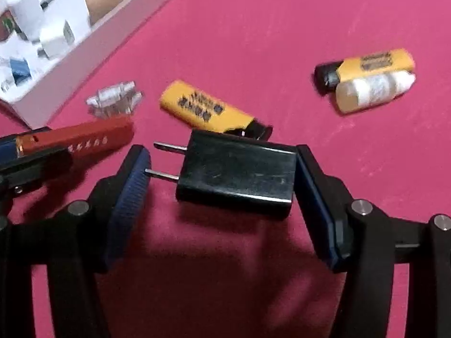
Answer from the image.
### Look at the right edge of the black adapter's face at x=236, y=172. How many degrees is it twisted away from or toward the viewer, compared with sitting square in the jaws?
away by 1 deg

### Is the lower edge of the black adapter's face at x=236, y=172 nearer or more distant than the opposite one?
nearer

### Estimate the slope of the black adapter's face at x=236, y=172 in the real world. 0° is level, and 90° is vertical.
13 deg

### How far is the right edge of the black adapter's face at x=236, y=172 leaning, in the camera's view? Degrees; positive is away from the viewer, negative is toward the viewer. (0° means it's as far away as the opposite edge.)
5

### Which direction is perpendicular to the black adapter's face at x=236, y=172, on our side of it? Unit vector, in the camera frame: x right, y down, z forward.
x=0.04, y=-0.30, z=-0.95

